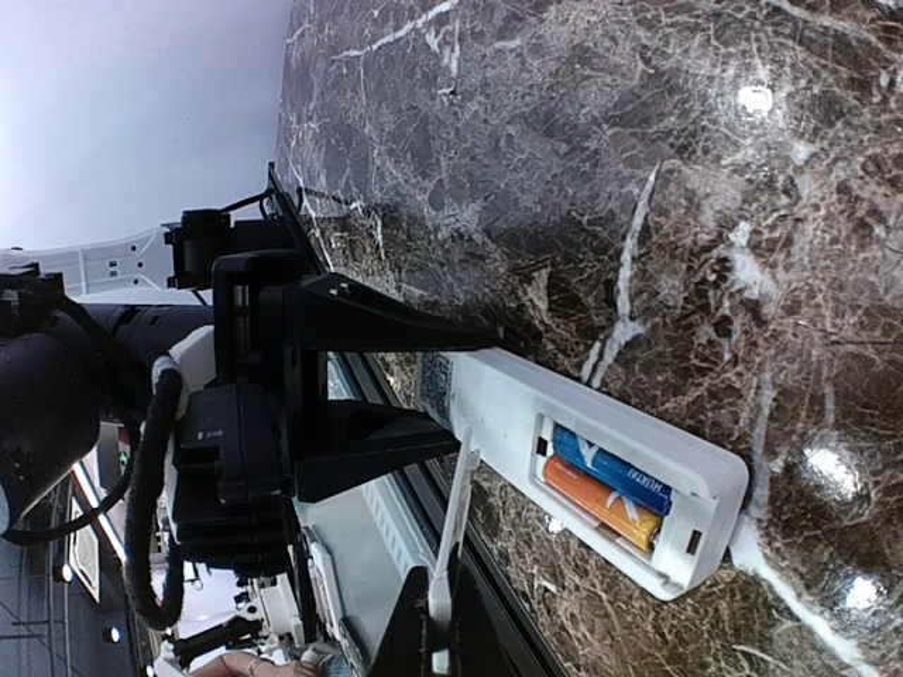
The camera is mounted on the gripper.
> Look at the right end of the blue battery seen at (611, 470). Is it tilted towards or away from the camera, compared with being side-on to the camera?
Towards the camera
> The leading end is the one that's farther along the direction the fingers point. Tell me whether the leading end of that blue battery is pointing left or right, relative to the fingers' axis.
Left
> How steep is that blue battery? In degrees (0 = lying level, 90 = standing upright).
1 degree
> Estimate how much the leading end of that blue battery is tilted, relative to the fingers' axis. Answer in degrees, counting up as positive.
-11
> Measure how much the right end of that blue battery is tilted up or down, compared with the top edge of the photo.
Down by 30 degrees
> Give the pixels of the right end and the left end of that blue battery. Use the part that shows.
(672, 504) and (550, 435)
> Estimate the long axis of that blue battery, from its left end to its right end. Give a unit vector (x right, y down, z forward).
(0.47, 0.21, -0.85)
